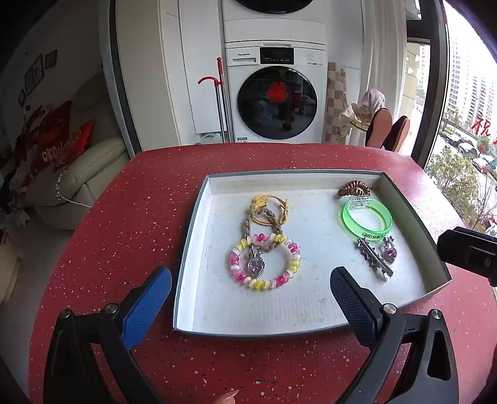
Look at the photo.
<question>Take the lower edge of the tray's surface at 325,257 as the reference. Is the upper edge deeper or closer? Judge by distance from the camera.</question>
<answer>deeper</answer>
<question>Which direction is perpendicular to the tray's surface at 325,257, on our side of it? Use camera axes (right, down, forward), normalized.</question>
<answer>[-0.07, -0.75, -0.66]</answer>
